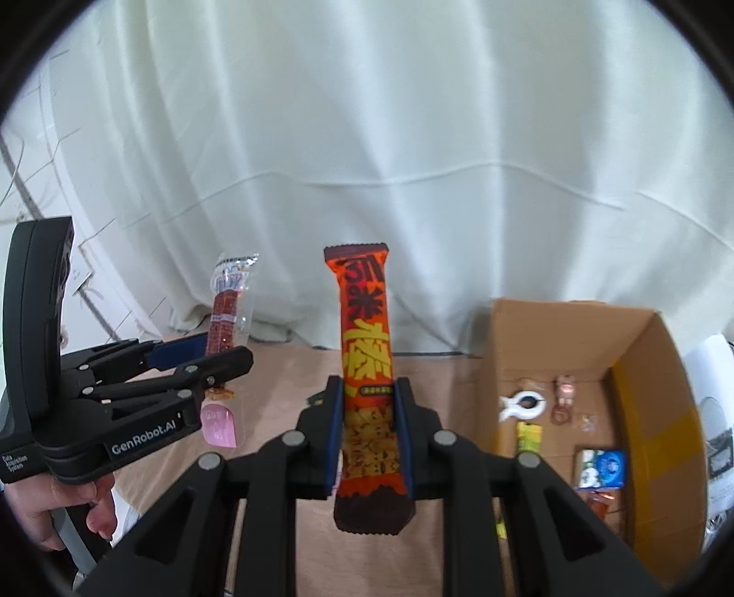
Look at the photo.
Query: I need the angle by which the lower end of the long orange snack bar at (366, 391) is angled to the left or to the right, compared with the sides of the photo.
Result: 4 degrees right
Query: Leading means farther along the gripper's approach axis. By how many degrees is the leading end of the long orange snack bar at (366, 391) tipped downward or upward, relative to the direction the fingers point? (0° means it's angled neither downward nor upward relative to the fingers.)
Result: 46 degrees up
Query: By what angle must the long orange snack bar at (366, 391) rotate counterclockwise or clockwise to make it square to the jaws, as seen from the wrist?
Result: Turn it 5 degrees CW
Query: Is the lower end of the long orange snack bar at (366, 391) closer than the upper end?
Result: Yes
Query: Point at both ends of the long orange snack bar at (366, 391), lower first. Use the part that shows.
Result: (376, 535) and (358, 244)
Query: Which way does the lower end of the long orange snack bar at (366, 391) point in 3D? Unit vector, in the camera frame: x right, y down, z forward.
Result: [0.06, 0.85, -0.53]
